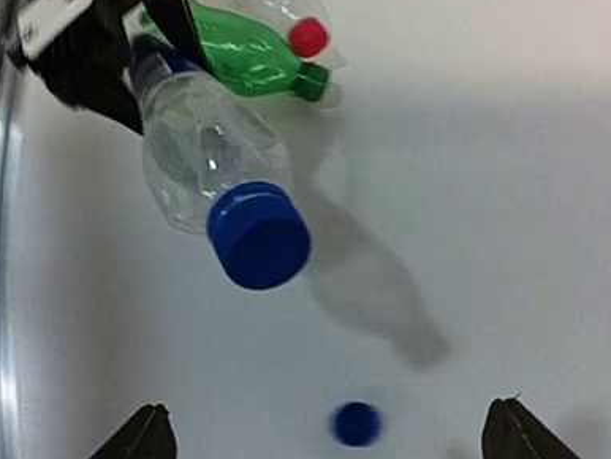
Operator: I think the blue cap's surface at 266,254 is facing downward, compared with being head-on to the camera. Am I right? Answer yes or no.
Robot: yes
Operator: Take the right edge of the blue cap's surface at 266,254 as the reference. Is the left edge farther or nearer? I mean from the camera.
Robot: nearer
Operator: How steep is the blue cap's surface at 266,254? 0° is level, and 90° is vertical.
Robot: 57°
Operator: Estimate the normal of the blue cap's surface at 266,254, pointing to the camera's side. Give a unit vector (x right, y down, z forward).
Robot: [0.35, 0.54, -0.76]
